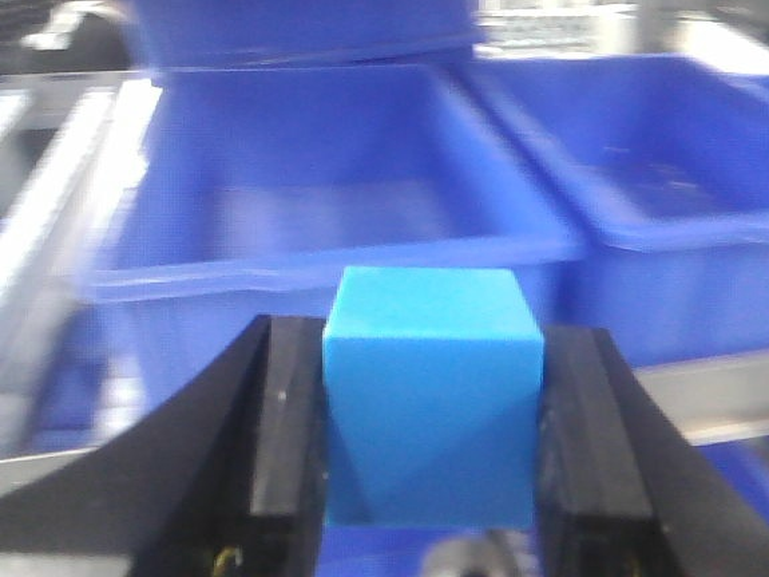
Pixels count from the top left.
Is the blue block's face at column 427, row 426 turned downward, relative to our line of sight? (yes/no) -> yes
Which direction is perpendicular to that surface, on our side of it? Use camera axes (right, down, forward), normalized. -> (-0.01, 0.44, -0.90)
